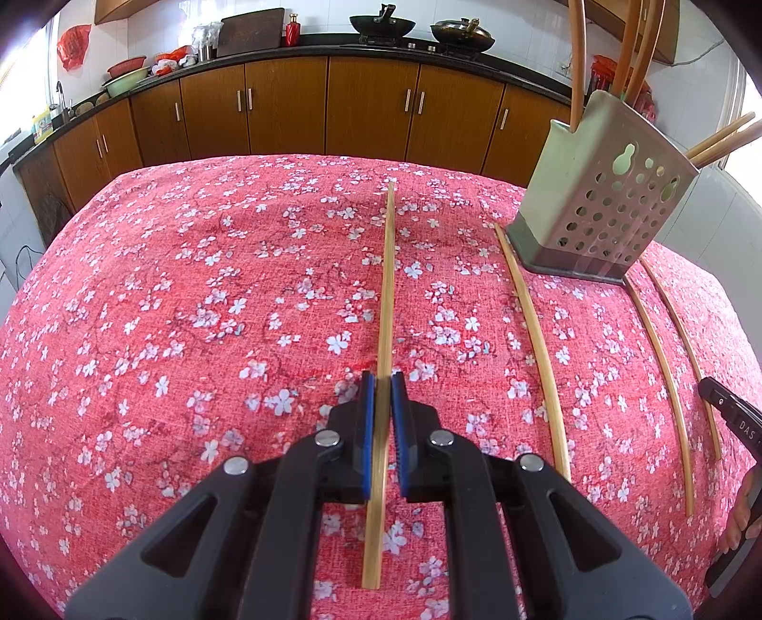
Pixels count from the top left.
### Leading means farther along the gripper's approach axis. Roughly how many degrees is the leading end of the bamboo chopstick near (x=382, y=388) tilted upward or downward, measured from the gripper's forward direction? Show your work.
Ends: upper (x=391, y=181); lower (x=371, y=590)
Axis, lower to upper (right, down, forward): x=0.05, y=-0.78, z=0.62
Fingers: x=-0.02, y=-0.26, z=0.97
Result: 36° upward

